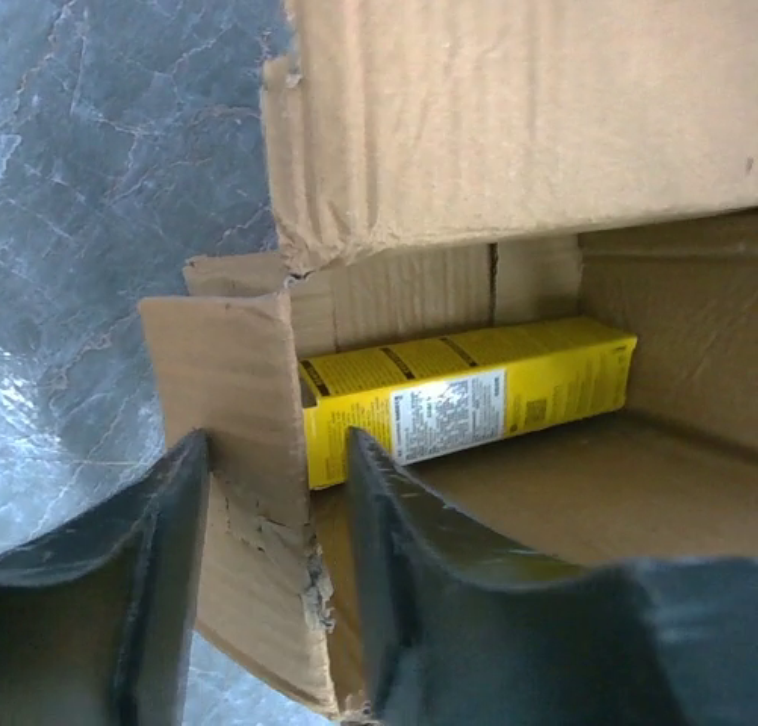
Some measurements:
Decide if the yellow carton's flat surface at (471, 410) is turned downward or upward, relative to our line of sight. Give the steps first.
Normal (right, down, forward): [0.44, 0.24, -0.86]
Result: downward

